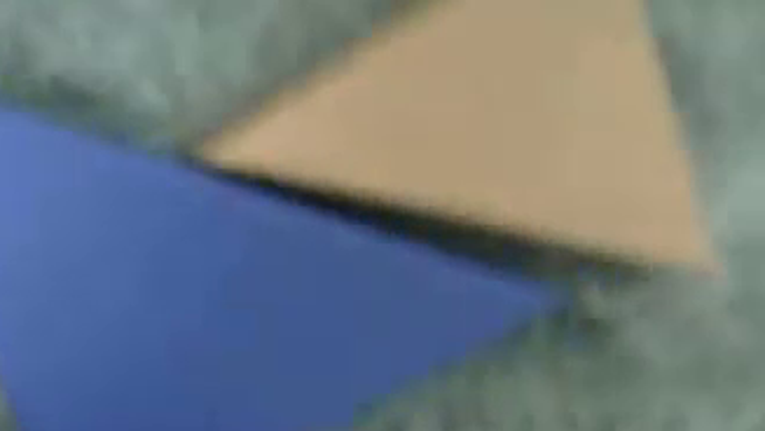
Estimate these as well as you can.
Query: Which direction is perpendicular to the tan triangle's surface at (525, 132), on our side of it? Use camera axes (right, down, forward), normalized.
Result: [0.33, 0.11, -0.94]
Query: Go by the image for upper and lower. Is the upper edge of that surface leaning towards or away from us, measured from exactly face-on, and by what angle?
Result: Towards us by 4°.
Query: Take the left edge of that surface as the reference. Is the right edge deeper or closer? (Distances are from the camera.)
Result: Deeper.
